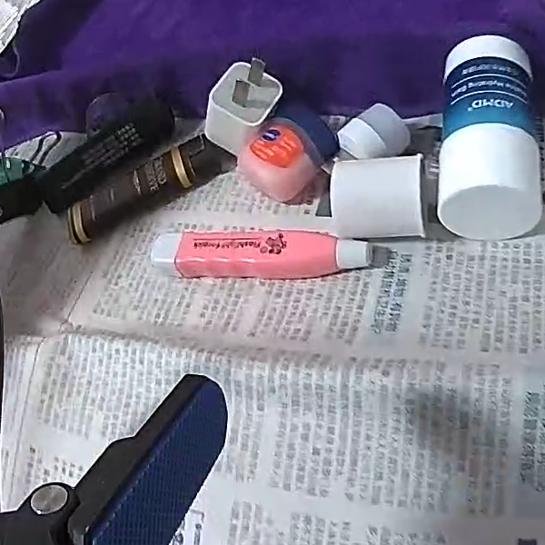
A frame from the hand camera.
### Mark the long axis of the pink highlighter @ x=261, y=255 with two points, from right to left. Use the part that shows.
x=371, y=255 and x=152, y=254

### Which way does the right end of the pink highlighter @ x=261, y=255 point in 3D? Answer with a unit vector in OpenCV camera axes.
[0.93, 0.01, -0.38]

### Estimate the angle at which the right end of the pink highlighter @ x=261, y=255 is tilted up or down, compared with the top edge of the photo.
0 degrees

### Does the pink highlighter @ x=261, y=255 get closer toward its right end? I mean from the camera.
Yep

